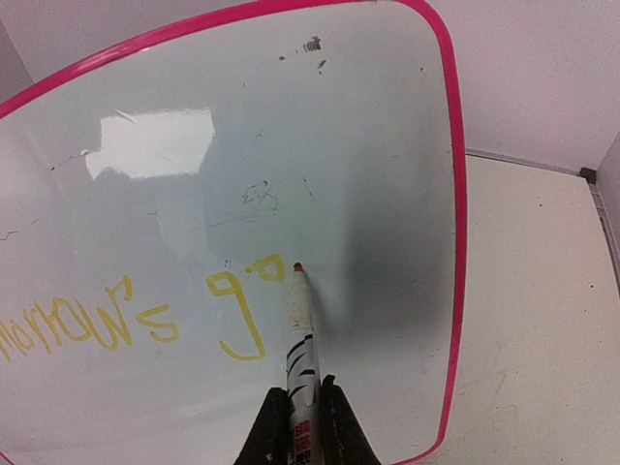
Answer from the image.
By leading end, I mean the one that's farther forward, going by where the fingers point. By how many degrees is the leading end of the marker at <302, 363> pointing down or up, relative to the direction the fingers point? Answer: 1° down
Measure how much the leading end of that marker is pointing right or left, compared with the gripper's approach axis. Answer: 1° left
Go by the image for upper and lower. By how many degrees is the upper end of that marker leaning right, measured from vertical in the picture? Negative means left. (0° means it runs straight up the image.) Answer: -1
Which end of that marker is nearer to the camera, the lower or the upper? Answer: The lower end
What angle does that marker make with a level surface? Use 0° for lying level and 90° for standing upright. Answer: 29°
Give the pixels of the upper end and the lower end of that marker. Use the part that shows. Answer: <300, 262> and <304, 464>
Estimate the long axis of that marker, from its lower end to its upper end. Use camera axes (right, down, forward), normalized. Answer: (-0.04, -0.42, 0.91)
